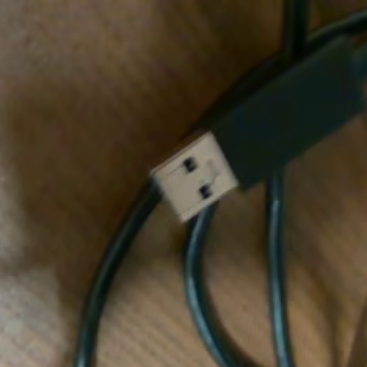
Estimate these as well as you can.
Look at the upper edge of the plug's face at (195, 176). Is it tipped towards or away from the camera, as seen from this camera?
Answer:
towards the camera
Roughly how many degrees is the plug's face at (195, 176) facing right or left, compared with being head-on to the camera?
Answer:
left by 4°
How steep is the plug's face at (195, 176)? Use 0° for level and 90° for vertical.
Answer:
24°
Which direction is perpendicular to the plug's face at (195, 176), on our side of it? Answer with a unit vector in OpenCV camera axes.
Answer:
[-0.08, 0.39, -0.92]
